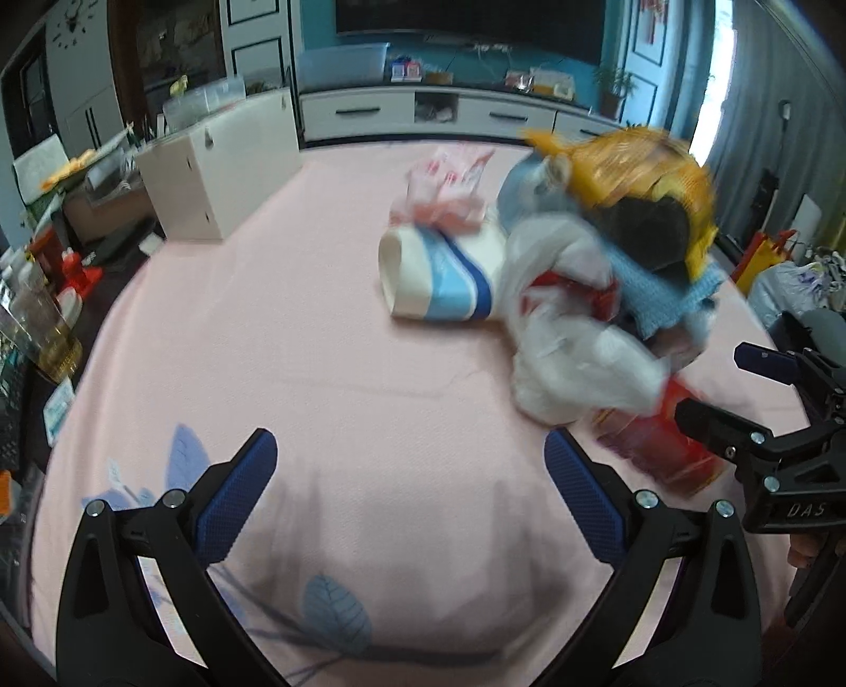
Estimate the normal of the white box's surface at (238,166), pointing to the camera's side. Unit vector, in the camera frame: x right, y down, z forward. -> x=0.99, y=0.15, z=-0.08
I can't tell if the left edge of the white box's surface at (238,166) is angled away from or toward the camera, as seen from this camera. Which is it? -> Toward
